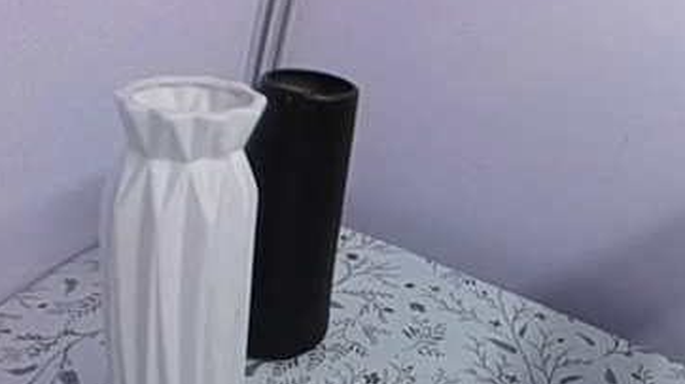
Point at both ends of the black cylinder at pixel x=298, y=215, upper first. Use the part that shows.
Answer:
x=312, y=72 and x=293, y=358
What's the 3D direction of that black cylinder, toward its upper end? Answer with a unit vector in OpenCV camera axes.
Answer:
x=0.08, y=-0.93, z=-0.36
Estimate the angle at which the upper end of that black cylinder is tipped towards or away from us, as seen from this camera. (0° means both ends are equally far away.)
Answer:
towards us by 24 deg
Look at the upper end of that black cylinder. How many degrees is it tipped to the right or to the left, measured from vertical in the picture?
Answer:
to the right by 4 deg
